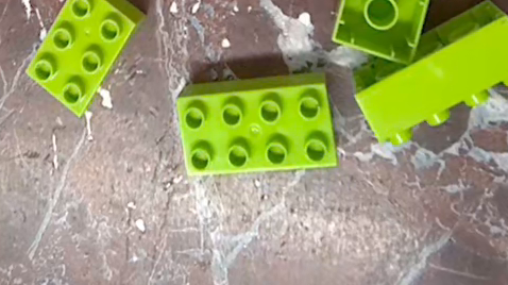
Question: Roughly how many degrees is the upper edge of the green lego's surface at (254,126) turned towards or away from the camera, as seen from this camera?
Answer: 17° towards the camera

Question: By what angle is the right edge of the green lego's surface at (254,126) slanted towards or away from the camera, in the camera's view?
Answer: 7° towards the camera

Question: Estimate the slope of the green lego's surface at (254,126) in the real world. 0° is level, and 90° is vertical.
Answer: 2°

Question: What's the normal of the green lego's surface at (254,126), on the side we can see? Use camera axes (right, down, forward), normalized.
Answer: x=-0.11, y=0.31, z=-0.94

